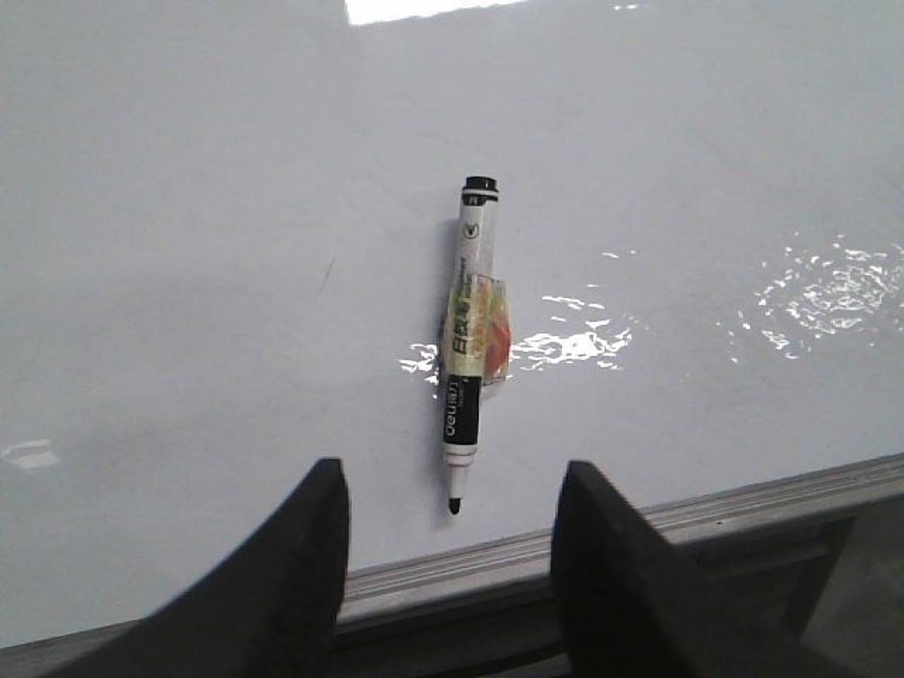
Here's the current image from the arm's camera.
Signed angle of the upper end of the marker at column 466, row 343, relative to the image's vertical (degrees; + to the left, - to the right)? -5
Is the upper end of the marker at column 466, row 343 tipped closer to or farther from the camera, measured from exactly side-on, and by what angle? Closer to the camera by 4°
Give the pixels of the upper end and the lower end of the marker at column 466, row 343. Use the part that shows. column 480, row 176 and column 452, row 513
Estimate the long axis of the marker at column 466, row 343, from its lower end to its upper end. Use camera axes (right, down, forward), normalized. (0.08, -0.99, -0.06)
